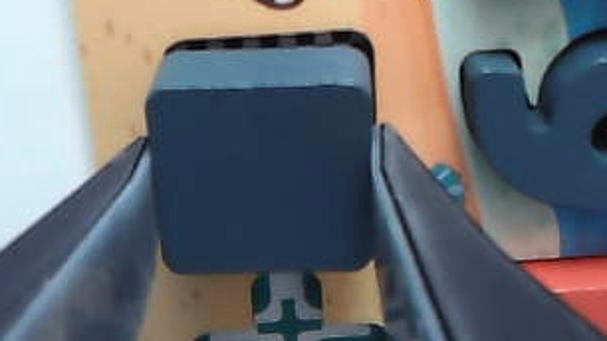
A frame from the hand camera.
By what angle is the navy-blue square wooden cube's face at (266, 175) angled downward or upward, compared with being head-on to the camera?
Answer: Down by 29 deg.
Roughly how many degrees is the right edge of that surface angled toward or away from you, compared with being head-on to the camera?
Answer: Toward by 5 deg.
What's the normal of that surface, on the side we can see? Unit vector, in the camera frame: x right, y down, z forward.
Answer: (-0.04, 0.48, -0.88)
